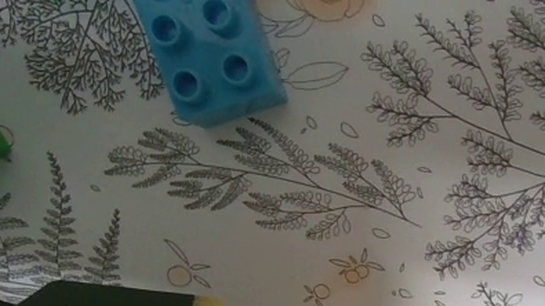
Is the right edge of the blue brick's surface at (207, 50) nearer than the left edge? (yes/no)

Yes

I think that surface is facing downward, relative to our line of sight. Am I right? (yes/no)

No

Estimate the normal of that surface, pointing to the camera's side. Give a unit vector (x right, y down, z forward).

(-0.23, -0.08, -0.97)

